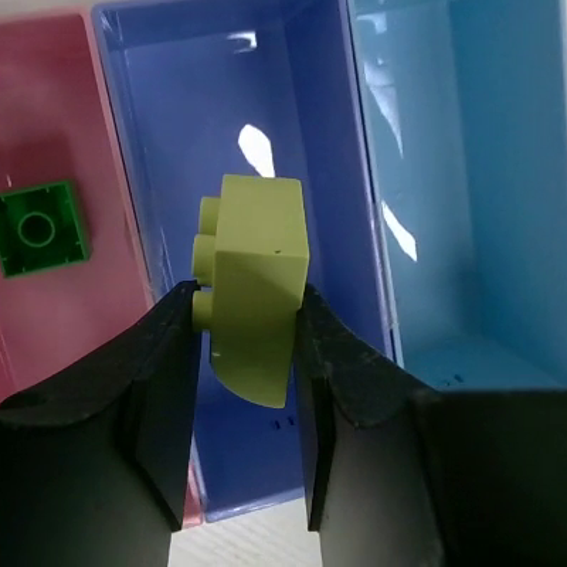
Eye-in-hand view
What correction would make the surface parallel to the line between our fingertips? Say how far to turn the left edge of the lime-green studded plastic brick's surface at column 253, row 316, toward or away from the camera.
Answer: Turn it 2° away from the camera.
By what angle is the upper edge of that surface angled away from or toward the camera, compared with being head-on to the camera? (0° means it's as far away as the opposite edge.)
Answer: 37° toward.
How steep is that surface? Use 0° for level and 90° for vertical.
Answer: 21°.
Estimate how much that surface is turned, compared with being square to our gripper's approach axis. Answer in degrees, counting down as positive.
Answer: -23
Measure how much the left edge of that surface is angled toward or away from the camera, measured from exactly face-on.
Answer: 1° toward.
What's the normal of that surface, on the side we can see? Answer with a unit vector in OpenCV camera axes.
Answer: [0.05, 0.55, -0.83]
